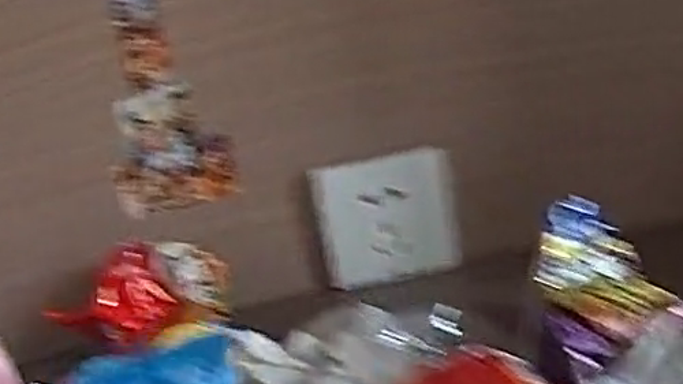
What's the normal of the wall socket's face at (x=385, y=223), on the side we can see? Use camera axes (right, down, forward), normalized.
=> x=-0.05, y=0.29, z=-0.96
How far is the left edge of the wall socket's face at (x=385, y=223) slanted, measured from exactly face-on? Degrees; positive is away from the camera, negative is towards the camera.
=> 0
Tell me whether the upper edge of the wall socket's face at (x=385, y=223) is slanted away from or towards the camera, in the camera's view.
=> towards
